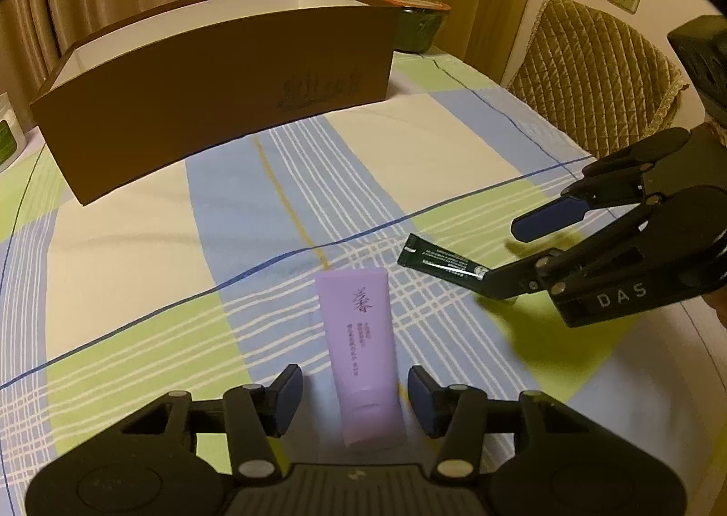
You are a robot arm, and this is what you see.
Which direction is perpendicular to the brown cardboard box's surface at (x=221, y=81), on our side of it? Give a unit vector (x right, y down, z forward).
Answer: (0.53, 0.73, -0.44)
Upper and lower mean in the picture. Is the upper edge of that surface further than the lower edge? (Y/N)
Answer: N
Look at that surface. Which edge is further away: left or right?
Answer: the right edge
